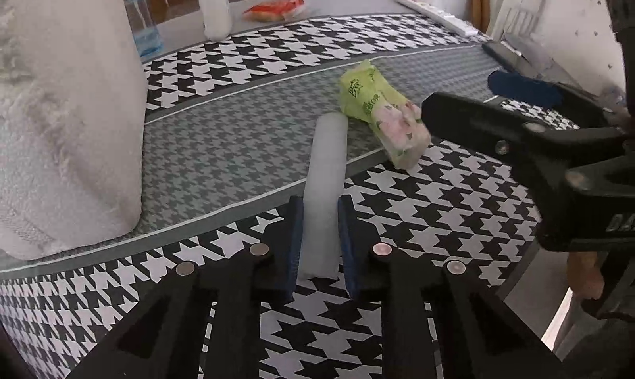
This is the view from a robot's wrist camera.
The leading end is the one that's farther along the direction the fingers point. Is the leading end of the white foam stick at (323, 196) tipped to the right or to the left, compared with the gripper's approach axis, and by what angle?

8 degrees right

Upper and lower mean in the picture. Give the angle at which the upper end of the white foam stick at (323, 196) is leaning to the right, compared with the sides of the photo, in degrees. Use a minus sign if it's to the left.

6

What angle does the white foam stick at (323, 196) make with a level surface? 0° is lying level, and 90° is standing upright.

4 degrees

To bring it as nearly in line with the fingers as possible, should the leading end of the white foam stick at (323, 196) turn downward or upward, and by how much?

Turn it 37 degrees down

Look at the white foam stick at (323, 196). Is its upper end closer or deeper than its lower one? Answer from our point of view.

Deeper

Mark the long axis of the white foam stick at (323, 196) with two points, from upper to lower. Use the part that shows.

(332, 112) and (314, 279)

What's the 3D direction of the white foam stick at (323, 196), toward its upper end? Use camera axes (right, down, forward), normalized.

(0.11, -0.89, 0.44)

